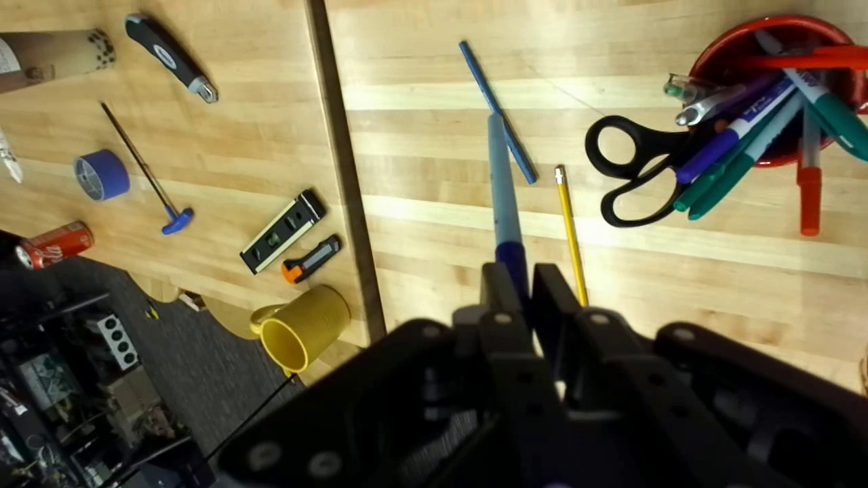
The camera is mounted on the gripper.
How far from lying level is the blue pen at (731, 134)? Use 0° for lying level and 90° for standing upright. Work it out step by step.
Ends: left (679, 182); right (791, 80)
Axis, right to left (right, down, forward): [-0.76, 0.62, -0.20]
Up: [-0.50, 0.43, -0.75]
Result: 52 degrees
